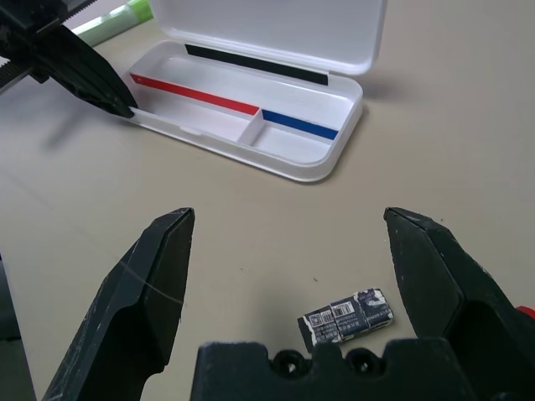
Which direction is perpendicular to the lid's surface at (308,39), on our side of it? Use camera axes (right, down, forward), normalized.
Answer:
x=-0.51, y=0.62, z=-0.59
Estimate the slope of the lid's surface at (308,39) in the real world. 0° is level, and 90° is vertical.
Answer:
77°
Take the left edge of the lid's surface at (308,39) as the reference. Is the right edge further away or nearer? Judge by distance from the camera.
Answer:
nearer
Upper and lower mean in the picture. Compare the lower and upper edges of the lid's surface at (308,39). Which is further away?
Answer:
lower
